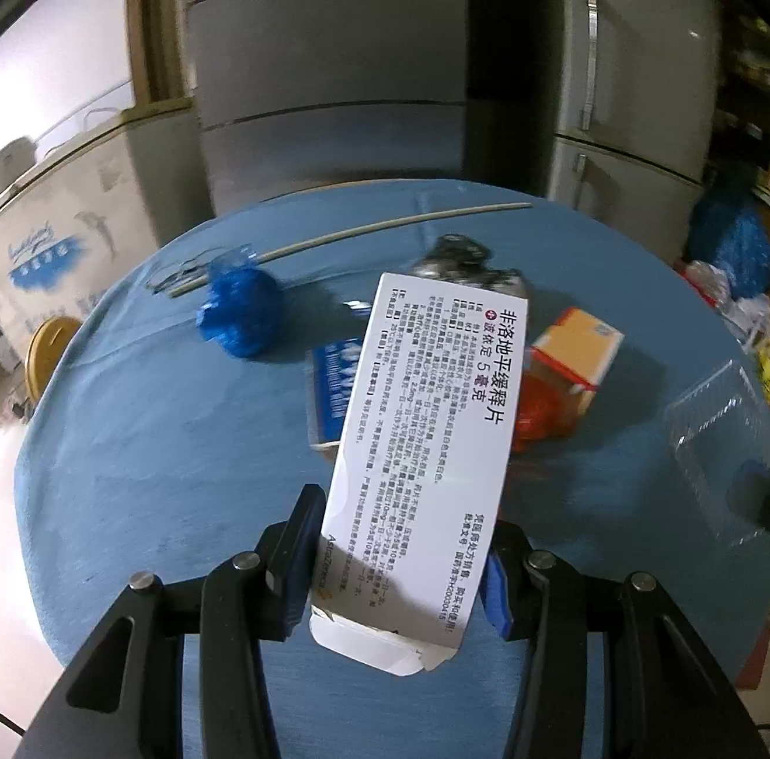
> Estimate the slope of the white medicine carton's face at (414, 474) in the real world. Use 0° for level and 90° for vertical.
29 degrees.
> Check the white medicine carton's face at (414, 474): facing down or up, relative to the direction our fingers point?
Up.
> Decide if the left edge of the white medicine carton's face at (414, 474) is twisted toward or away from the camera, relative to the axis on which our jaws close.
Away from the camera.
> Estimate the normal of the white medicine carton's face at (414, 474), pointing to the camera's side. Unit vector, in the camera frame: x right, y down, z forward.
[-0.17, -0.25, -0.95]
